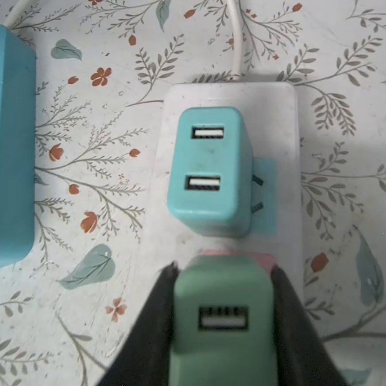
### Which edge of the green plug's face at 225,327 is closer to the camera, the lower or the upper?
the upper edge

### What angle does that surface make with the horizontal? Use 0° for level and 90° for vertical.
18°

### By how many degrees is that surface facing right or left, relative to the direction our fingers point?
4° left

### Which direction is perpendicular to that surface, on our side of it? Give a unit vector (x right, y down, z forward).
[-0.15, 0.09, -0.99]

